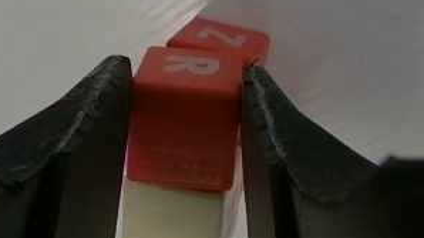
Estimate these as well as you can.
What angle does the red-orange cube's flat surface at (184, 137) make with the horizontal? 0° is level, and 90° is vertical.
12 degrees

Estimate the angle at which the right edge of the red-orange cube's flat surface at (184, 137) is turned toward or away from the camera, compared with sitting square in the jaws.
toward by 3 degrees

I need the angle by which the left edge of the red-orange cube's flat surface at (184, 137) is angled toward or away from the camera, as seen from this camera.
away by 6 degrees

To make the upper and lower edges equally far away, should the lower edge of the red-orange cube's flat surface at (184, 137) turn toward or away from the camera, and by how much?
turn it toward the camera by 28 degrees

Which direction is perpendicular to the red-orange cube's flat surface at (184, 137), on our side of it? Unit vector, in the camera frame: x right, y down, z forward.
[-0.05, 0.44, -0.89]

